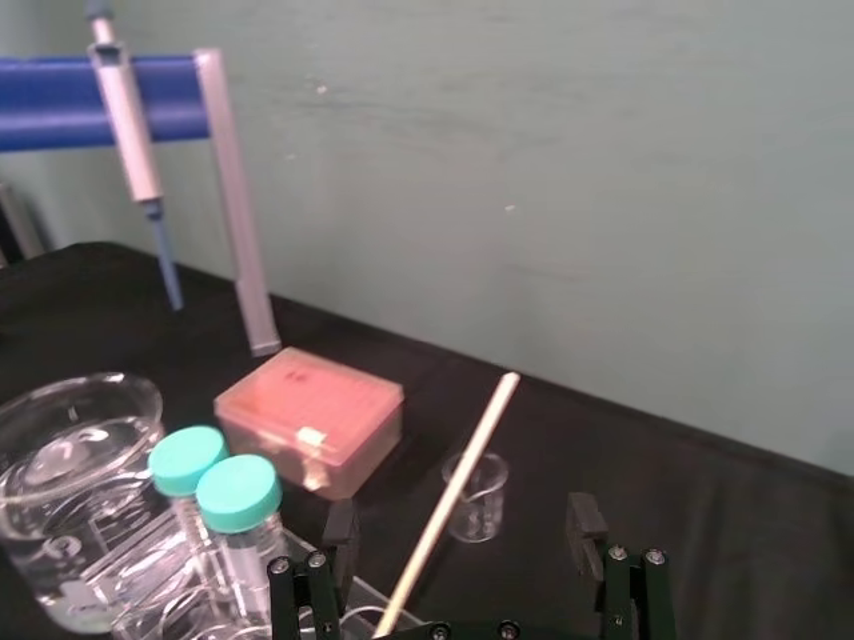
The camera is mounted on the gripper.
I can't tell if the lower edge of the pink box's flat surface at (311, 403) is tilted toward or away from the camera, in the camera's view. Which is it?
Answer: Toward
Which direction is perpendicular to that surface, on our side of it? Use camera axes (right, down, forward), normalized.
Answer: (0.00, -0.85, -0.52)
